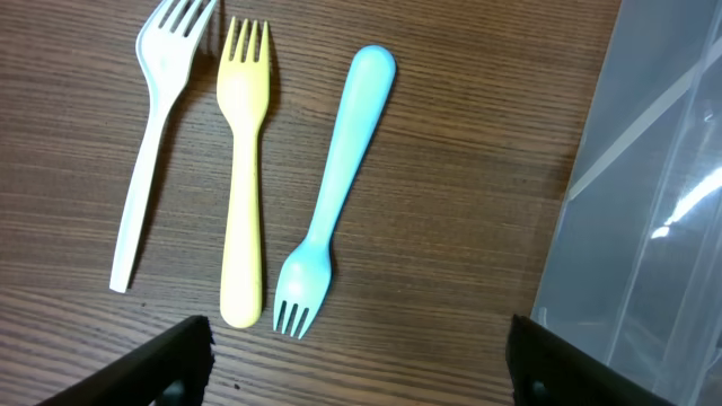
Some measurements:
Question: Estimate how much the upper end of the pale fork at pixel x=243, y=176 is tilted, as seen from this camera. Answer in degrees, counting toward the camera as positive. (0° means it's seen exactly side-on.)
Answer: 3

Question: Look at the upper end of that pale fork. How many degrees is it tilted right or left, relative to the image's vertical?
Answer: 0 deg

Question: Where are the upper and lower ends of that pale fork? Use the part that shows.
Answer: x=244, y=19 and x=243, y=327

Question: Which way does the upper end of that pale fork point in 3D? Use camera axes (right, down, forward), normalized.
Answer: x=0.04, y=-0.99, z=-0.10

